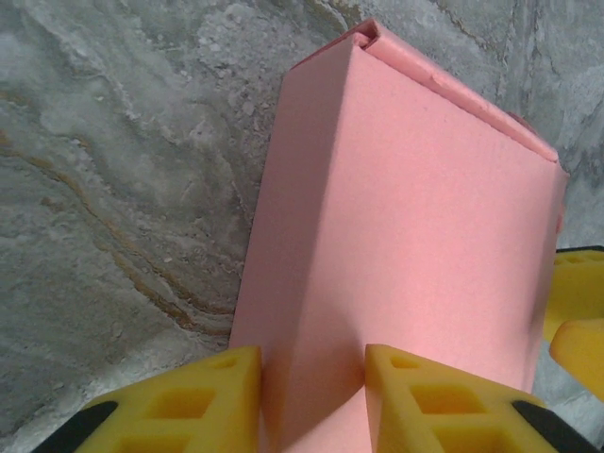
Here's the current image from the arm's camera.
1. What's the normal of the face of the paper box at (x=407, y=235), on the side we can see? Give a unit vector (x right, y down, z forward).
(0.54, 0.05, -0.84)
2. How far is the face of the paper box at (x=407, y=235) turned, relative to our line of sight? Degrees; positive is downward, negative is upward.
6
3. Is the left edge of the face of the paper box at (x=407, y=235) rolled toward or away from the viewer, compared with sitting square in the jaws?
toward the viewer
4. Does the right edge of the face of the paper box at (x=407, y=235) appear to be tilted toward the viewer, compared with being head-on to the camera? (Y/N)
N
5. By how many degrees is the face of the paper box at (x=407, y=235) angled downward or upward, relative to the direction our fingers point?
upward by 22°
